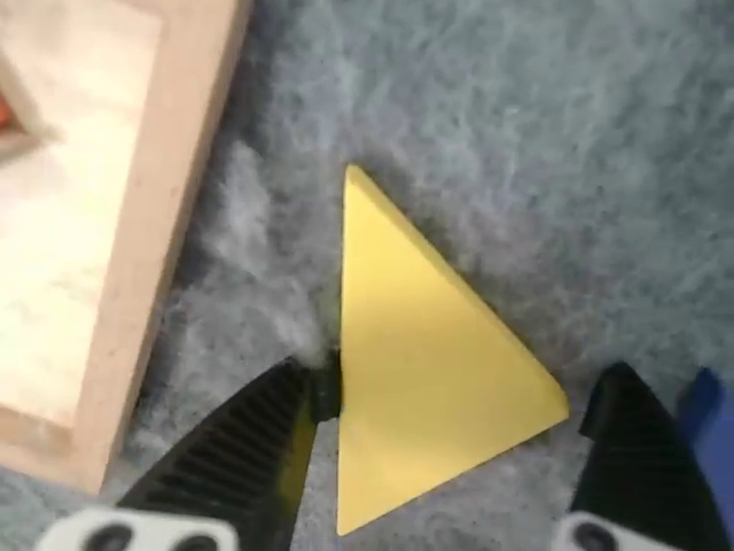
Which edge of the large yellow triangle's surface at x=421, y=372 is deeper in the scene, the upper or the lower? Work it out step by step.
Normal (right, down, forward): [-0.09, 0.47, -0.88]
Result: Lower
